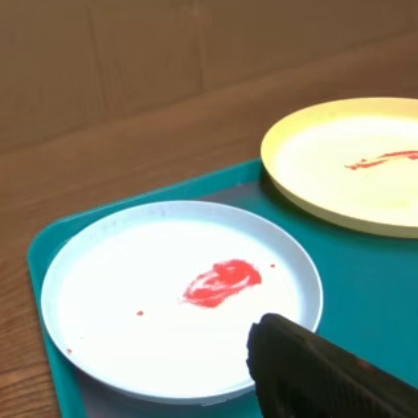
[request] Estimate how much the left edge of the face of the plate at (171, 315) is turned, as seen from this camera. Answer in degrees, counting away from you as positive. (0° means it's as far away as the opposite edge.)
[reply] 7
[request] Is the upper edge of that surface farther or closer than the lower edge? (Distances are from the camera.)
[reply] farther
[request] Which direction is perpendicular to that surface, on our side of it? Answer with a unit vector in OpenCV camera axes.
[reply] [-0.06, -0.79, -0.61]
